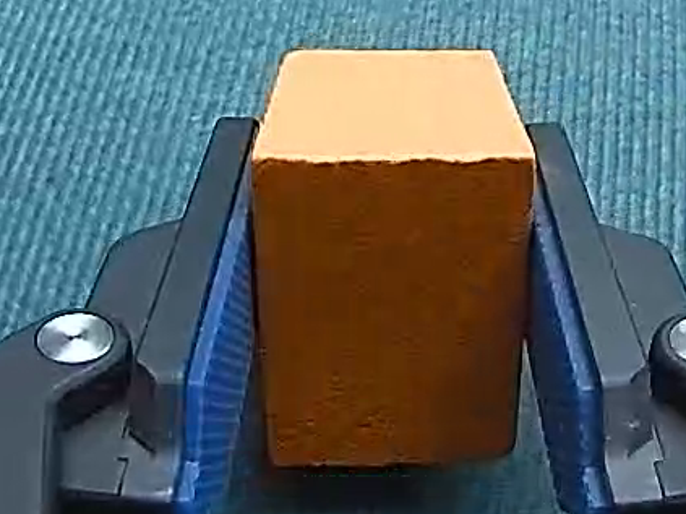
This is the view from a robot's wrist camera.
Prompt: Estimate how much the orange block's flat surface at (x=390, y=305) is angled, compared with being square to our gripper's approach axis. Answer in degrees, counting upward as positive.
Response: 9

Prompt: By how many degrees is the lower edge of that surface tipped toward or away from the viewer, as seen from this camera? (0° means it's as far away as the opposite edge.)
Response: 31 degrees away

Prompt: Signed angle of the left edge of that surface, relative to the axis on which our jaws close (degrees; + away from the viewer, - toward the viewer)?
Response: -1

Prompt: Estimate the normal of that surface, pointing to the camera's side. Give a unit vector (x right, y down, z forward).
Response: x=-0.02, y=0.47, z=-0.88

